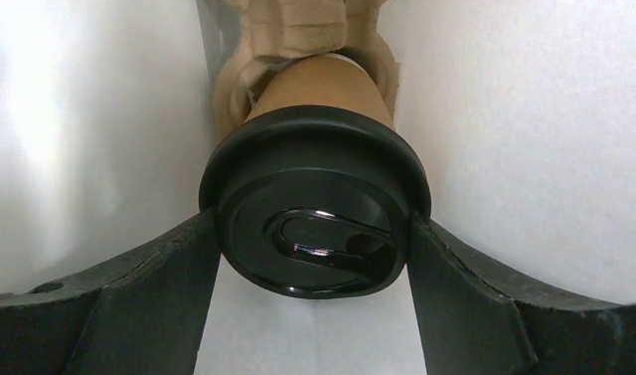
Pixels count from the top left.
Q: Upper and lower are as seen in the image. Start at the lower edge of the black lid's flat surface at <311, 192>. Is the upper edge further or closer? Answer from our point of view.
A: Closer.
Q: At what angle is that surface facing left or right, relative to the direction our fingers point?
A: Left by 2 degrees.
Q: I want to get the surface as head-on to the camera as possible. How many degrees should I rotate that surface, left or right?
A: Turn it right by 6 degrees.
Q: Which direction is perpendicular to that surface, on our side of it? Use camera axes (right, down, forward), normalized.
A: [-0.07, 0.64, -0.77]
